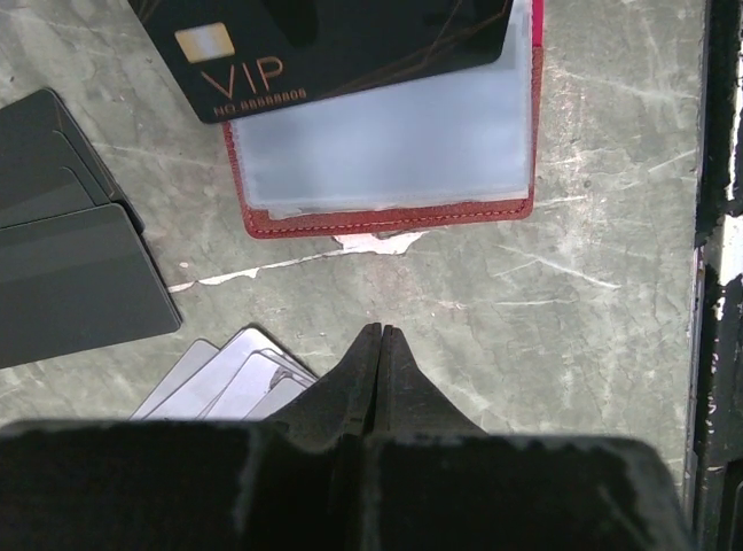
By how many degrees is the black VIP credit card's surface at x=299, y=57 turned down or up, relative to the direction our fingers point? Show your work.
Normal (right, down, forward): [0.24, 0.87, -0.44]
Fingers: [0.05, -0.77, 0.63]
Result: down by 14 degrees
